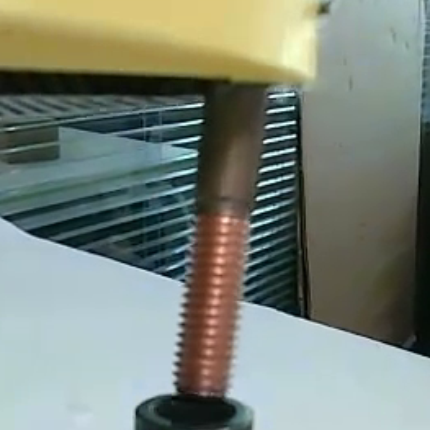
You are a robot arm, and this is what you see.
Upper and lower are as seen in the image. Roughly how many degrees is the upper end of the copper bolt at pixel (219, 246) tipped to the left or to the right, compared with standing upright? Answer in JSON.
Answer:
{"direction": "right", "degrees": 6}
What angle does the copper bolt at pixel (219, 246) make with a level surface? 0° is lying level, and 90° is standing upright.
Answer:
83 degrees.
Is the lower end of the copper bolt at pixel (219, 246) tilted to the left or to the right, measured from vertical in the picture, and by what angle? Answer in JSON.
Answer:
{"direction": "left", "degrees": 6}
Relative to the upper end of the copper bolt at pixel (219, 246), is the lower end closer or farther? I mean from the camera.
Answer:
Farther.
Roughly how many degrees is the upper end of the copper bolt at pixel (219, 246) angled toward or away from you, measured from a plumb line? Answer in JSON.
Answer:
{"direction": "away", "degrees": 4}
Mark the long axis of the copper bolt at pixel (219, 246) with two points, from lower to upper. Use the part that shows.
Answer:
(203, 395) and (237, 83)
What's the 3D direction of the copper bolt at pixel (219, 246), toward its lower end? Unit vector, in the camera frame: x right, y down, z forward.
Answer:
x=-0.10, y=0.97, z=0.20
